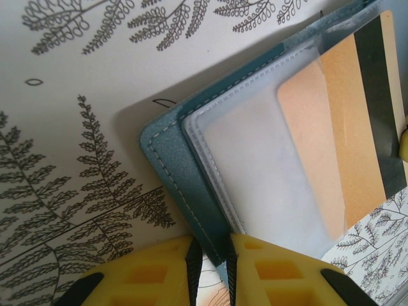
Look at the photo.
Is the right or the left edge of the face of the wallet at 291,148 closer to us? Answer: The left edge
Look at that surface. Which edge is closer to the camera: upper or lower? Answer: The upper edge
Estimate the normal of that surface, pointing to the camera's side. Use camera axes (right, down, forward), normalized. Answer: (0.38, 0.28, -0.88)
